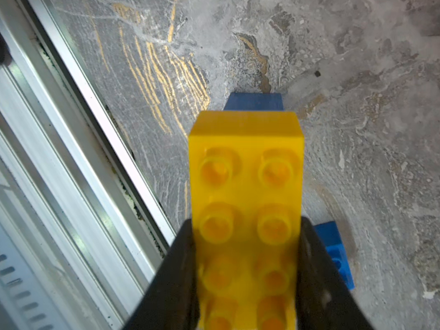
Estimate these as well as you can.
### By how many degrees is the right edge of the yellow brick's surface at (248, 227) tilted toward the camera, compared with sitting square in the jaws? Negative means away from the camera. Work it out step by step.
Normal (right, down, forward): (-0.11, 0.39, -0.91)
Line between the fingertips: (0.99, 0.02, -0.10)
Result: 0

